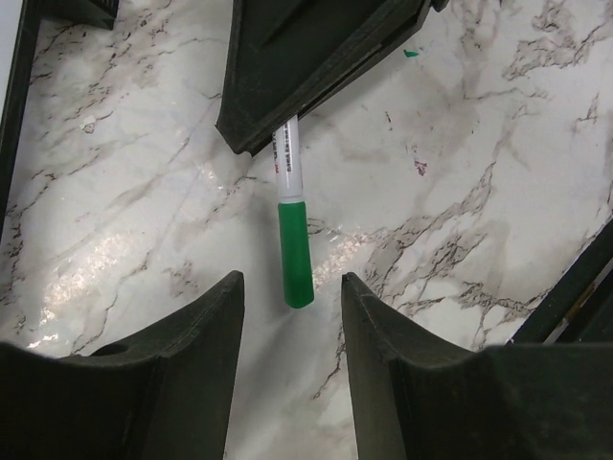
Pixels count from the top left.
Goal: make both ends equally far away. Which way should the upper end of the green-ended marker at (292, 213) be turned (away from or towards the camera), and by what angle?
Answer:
turn it 5° away from the camera
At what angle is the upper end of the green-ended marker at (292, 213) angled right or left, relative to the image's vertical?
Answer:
4° left
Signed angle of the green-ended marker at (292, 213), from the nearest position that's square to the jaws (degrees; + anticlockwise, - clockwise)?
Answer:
5
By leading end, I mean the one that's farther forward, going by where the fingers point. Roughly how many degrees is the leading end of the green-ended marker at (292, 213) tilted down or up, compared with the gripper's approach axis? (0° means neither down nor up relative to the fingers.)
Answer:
48° up
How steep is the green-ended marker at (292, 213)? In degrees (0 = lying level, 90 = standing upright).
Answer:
9°
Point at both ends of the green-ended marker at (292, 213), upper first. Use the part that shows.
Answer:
(285, 117) and (300, 308)
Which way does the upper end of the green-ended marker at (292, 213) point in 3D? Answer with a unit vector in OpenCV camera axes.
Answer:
(-0.07, -0.99, -0.13)
